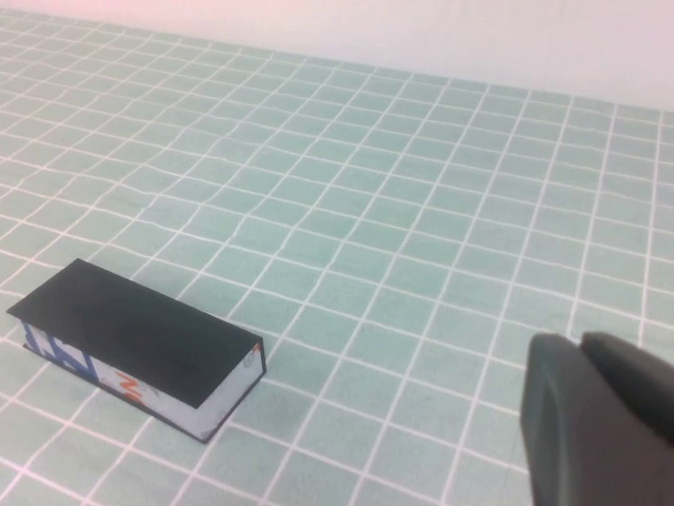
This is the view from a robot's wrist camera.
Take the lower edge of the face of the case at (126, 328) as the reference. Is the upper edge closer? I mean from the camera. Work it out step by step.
Normal (right, down, forward): x=-0.02, y=-0.74, z=-0.68
Result: no
